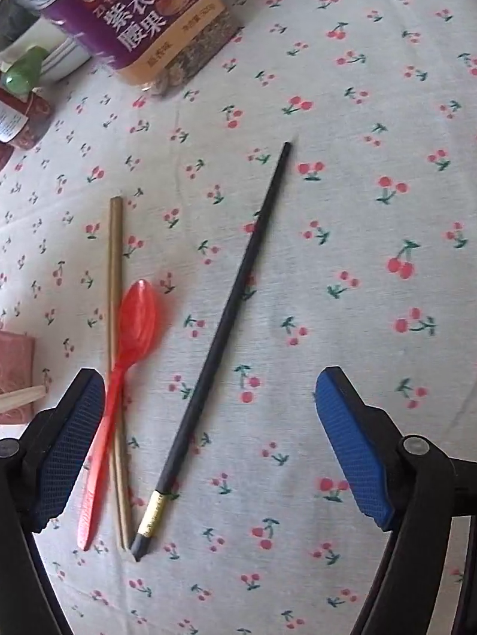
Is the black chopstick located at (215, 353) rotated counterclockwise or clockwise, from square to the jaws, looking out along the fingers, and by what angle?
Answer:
21° clockwise
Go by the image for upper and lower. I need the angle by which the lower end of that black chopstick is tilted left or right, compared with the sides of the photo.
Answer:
20° left
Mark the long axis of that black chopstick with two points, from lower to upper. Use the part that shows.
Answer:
(134, 559) and (289, 142)
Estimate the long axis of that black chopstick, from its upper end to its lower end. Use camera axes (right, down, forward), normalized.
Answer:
x=-0.34, y=0.94, z=0.00
